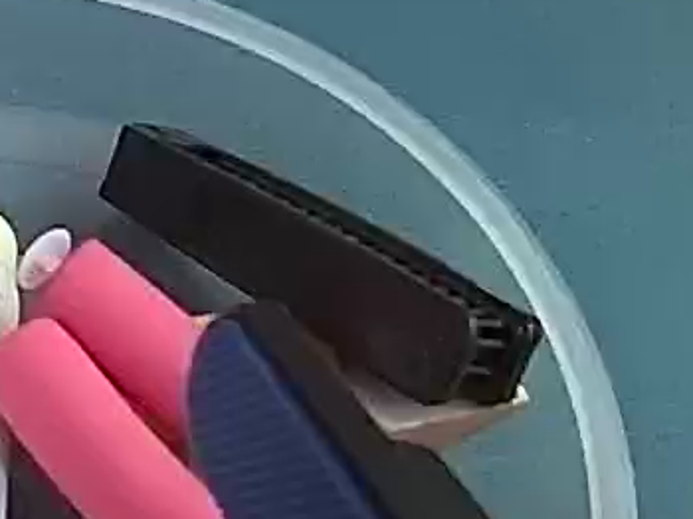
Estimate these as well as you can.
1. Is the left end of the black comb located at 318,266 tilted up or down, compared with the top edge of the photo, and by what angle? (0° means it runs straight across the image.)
30° up
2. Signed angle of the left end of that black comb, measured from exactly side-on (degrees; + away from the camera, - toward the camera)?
36
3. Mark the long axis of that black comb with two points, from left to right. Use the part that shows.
112,145 and 520,385
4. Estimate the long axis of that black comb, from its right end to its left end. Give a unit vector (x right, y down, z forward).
(-0.73, -0.41, 0.55)
